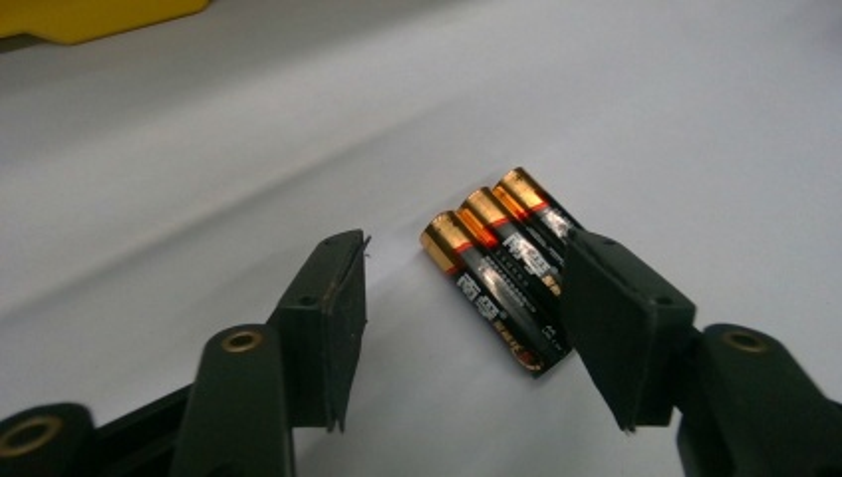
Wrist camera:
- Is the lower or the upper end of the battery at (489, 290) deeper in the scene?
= upper
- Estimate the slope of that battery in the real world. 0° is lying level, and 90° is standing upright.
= 1 deg
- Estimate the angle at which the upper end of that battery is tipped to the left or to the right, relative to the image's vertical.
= 38 deg left
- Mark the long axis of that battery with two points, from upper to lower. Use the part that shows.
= (433, 219) and (550, 368)
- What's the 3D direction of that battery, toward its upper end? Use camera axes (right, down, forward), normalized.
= x=-0.57, y=-0.75, z=0.34
